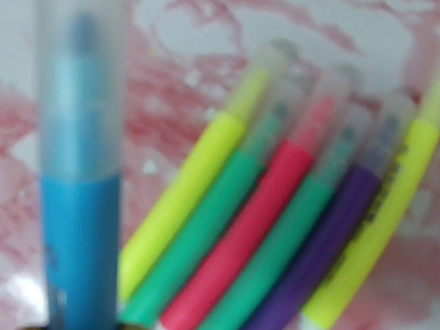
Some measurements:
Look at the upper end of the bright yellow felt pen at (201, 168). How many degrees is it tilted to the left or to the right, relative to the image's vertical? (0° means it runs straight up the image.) 34 degrees right
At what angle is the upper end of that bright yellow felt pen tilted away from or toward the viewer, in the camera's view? 3 degrees away
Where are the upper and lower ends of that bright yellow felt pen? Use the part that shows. (283, 37) and (109, 293)
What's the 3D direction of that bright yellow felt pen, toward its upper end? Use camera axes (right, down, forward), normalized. (0.56, -0.82, 0.07)
